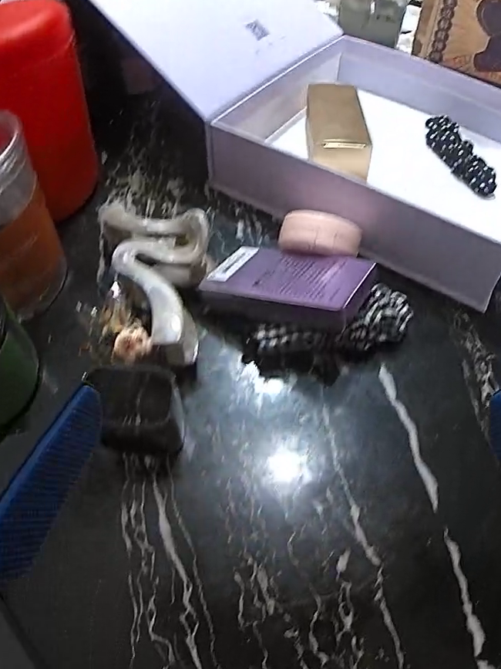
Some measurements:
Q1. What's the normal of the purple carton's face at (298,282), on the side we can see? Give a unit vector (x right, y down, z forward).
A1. x=-0.18, y=-0.80, z=-0.57

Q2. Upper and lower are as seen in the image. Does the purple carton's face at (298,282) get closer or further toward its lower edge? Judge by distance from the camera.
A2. closer

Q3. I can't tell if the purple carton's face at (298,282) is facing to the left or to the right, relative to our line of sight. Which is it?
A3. to the left

